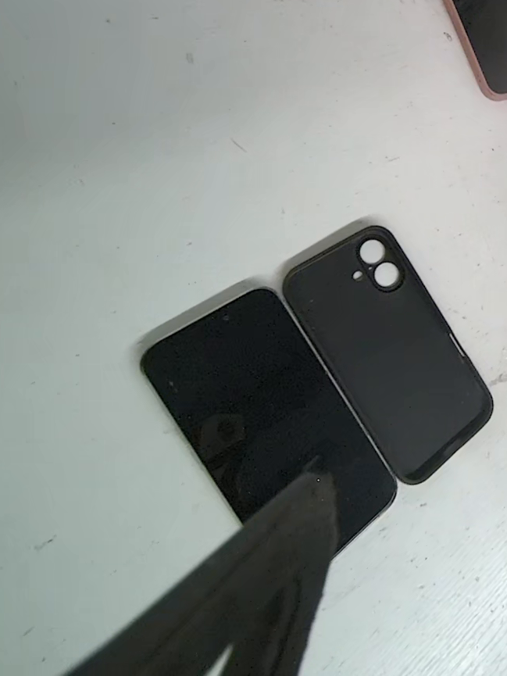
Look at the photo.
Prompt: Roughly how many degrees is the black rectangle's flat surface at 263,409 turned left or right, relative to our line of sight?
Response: 3° right

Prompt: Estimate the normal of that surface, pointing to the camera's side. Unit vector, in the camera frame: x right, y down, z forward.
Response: (0.04, -0.13, -0.99)

